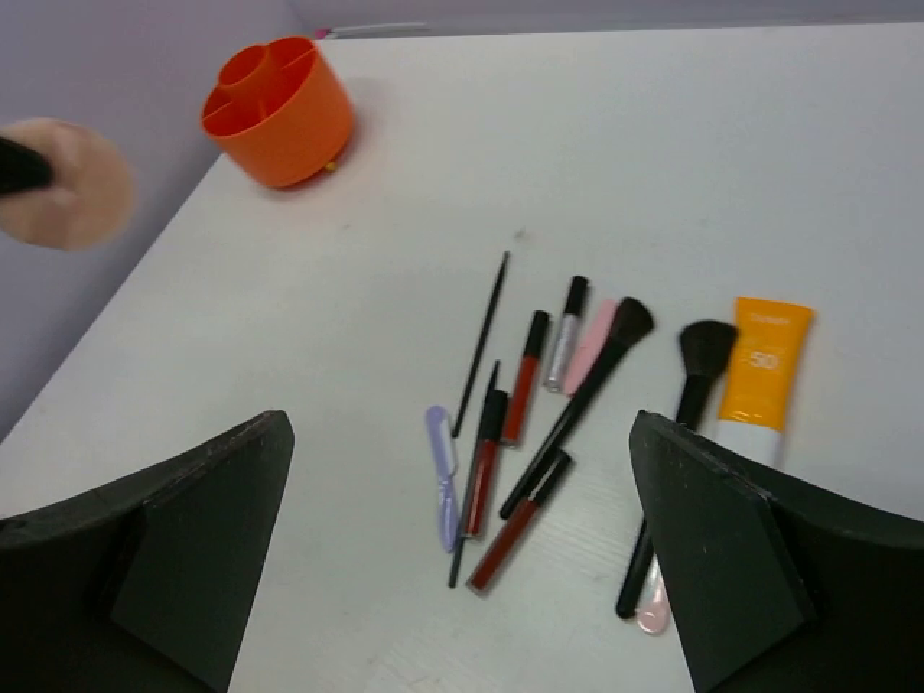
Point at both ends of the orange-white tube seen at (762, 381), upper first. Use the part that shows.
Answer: (778, 302) and (745, 458)
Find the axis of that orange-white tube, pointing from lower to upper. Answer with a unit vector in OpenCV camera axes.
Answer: [0.38, -0.85, 0.36]
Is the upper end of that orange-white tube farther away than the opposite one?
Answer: yep
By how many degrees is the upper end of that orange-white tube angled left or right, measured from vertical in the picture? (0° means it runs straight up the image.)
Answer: 12 degrees right
